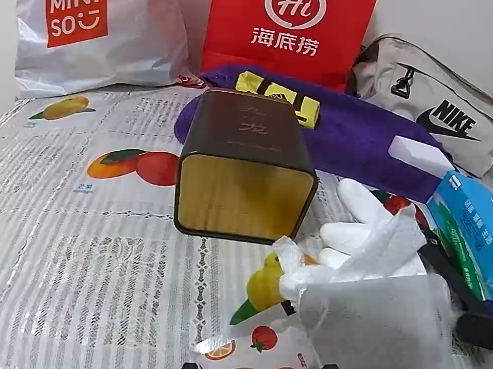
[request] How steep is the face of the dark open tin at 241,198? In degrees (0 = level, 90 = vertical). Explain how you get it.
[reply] Normal (right, down, forward): x=0.00, y=0.58, z=-0.82
Up: x=0.20, y=-0.81, z=-0.56
Result: 90°
